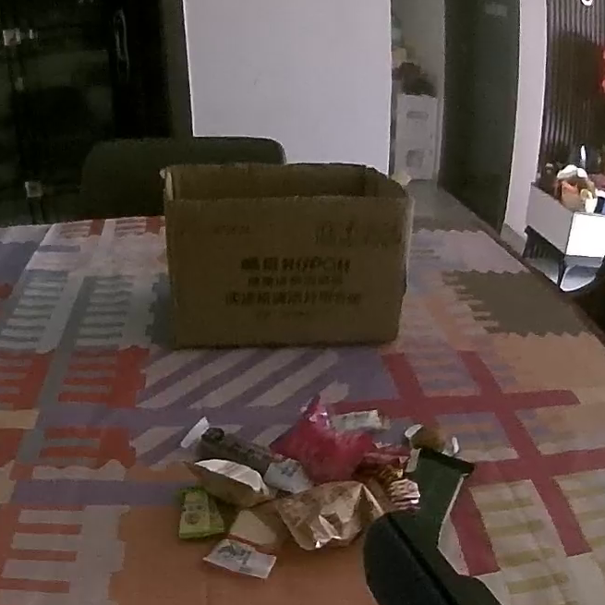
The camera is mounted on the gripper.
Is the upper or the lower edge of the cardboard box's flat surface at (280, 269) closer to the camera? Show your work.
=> Normal (right, down, forward): x=0.16, y=0.46, z=-0.87
Result: upper
